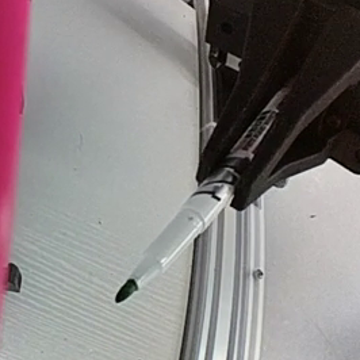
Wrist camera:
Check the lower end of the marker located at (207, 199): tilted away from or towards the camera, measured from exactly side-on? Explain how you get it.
Ends: lower (117, 303); upper (289, 88)
Axis, upper to lower (right, down, forward): [-0.54, 0.60, -0.59]
Result: Towards

